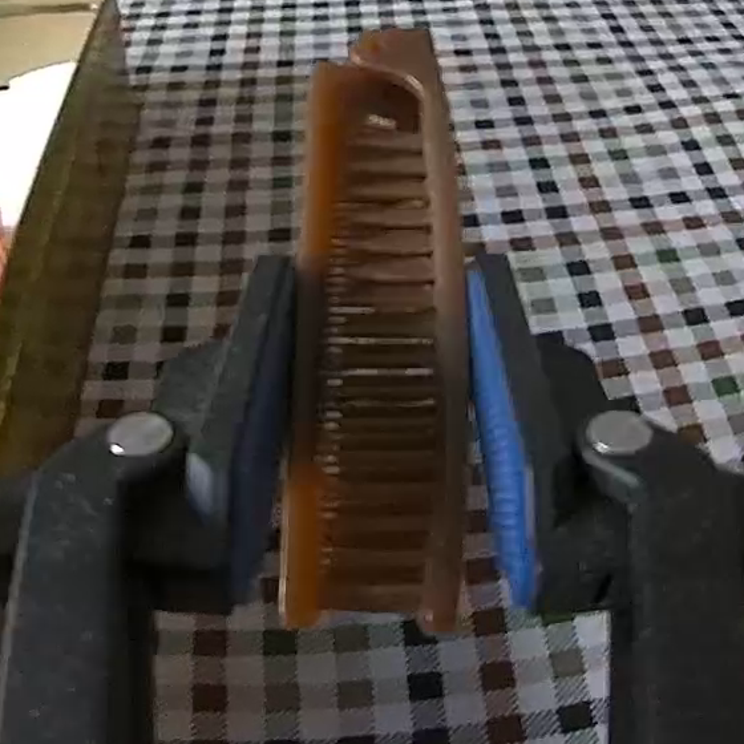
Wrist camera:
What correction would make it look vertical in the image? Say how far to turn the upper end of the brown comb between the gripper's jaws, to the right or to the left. 0 degrees
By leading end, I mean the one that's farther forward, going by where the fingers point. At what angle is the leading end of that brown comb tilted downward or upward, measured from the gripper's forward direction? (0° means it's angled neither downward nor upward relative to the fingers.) 42 degrees up
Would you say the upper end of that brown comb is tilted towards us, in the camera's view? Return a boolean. False
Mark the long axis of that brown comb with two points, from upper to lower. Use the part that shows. [379, 29] and [378, 631]
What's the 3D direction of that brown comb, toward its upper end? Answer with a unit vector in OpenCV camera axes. [0.00, -0.98, 0.20]
